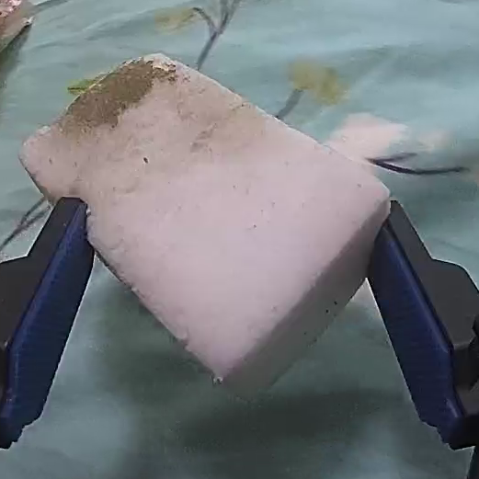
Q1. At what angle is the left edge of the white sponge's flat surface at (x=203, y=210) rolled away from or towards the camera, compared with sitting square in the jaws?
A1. away by 14°

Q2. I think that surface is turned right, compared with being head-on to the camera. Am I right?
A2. no

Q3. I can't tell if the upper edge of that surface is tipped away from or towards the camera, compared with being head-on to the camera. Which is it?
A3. away

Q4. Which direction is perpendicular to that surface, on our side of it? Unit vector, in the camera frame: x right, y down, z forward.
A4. x=-0.22, y=-0.45, z=-0.87

